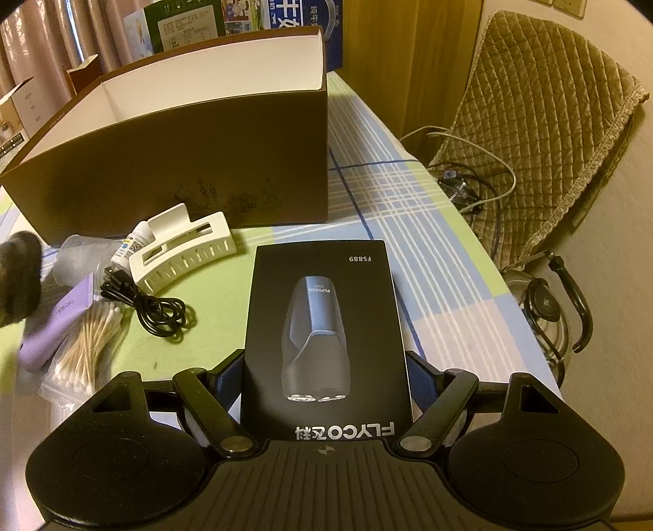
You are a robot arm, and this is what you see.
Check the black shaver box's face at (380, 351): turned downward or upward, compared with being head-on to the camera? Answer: Up.
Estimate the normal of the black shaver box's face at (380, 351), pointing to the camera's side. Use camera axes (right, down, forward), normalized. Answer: [-0.02, -0.59, -0.80]
